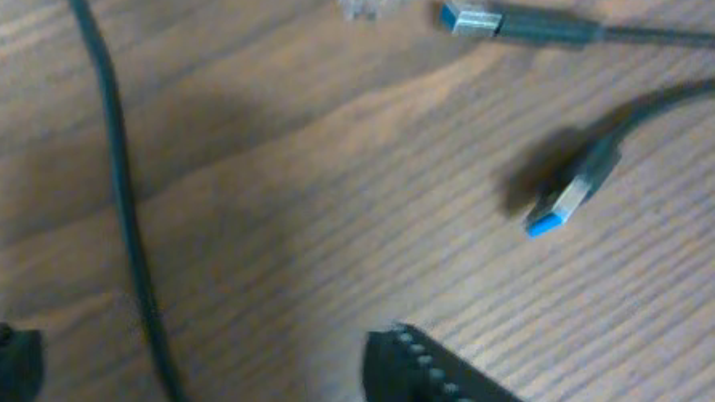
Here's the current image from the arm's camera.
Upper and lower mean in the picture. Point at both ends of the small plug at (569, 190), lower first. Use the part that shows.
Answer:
(528, 235) and (613, 142)
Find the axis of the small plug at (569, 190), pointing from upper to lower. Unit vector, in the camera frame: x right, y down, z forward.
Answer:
x=-0.65, y=0.60, z=-0.47
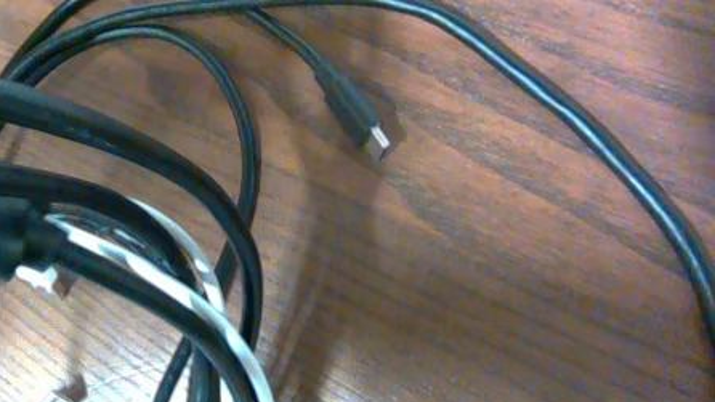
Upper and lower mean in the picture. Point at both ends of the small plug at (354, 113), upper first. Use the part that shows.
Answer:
(322, 67) and (386, 157)
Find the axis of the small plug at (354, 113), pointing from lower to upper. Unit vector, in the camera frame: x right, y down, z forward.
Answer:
x=-0.54, y=-0.81, z=0.23
